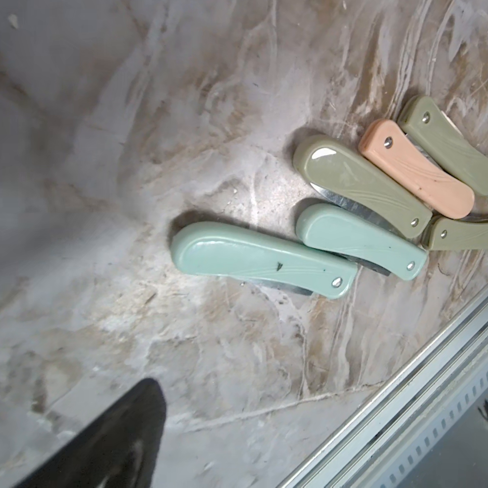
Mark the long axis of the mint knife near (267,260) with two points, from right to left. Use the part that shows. (355,281) and (172,238)
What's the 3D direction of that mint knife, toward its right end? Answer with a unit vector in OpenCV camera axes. [0.88, 0.22, 0.43]
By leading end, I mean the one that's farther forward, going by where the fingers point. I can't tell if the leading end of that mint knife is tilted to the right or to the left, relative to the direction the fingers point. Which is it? right
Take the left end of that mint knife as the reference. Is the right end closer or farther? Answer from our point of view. farther
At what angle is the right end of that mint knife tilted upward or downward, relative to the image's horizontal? down by 13°
